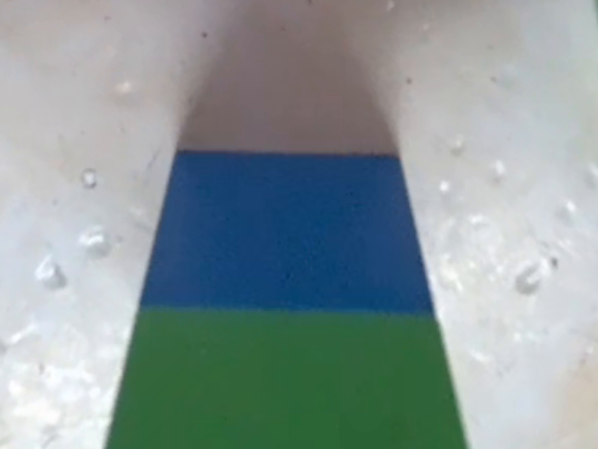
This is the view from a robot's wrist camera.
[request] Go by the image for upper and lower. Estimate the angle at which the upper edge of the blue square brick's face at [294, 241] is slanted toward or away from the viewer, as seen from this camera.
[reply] 63 degrees away
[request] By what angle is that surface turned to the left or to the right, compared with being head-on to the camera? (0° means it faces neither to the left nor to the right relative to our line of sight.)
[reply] 5 degrees right
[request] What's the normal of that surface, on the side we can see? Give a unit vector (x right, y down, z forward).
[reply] (0.04, -0.90, -0.44)
